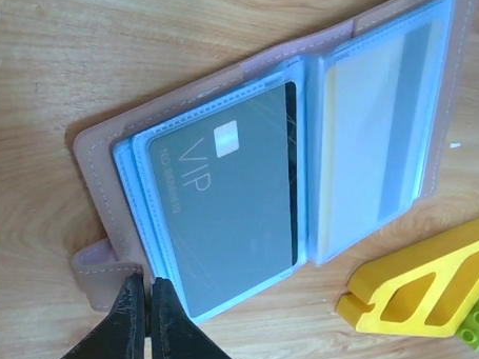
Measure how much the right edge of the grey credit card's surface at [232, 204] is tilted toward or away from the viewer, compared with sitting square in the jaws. 24° away
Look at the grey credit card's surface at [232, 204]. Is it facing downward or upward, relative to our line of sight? down
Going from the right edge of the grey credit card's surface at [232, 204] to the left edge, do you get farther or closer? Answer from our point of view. closer
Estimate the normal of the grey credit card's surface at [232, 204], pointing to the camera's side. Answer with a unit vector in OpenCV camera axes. (0.55, 0.44, -0.71)
